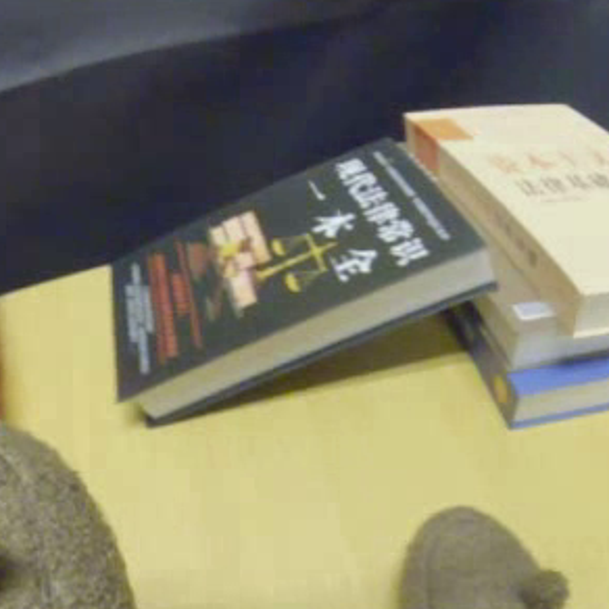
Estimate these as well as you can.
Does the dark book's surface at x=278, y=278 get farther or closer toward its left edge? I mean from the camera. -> farther
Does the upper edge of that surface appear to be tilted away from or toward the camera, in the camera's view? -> away from the camera
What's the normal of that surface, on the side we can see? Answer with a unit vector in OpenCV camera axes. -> x=-0.38, y=-0.62, z=-0.69
